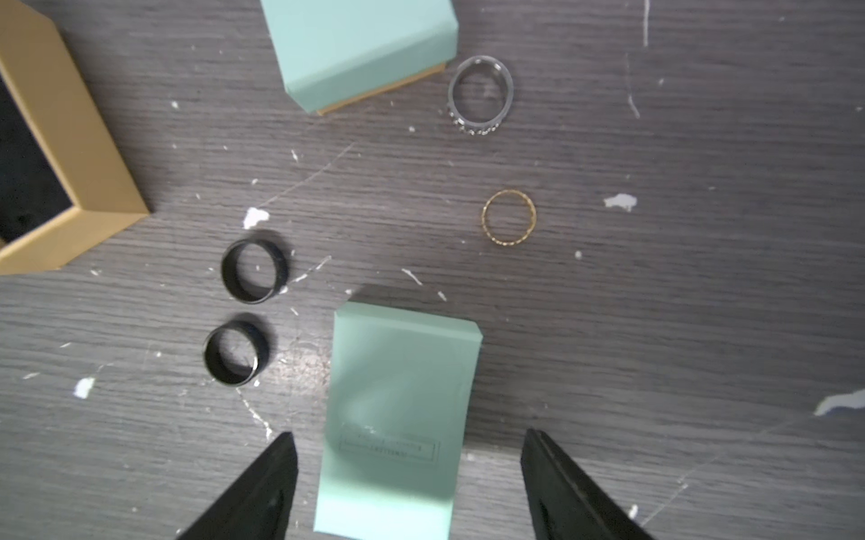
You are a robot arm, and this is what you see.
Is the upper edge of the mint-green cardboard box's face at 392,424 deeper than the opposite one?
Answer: No.
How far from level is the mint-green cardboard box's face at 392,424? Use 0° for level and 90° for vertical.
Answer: 2°.
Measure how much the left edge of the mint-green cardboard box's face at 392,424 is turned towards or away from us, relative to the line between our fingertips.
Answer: Away from us by 5°.
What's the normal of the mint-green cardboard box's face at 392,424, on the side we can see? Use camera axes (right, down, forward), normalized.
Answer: x=-0.05, y=0.08, z=-1.00
